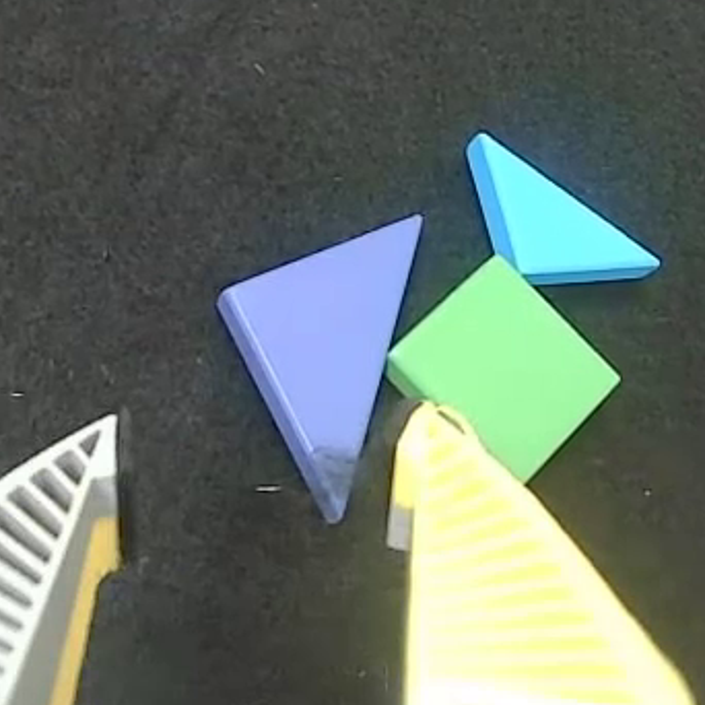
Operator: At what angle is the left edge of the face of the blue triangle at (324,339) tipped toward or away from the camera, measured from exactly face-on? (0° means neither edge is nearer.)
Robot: 19 degrees toward the camera
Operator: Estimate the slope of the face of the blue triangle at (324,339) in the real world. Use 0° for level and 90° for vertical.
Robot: 2 degrees
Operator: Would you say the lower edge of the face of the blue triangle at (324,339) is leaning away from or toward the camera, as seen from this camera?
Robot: Toward the camera
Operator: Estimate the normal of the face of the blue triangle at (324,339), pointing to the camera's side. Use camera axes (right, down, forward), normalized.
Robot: (0.34, -0.27, -0.90)
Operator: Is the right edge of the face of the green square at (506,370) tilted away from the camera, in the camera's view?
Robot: Yes
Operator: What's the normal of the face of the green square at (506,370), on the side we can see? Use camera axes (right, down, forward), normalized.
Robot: (0.34, -0.28, -0.90)
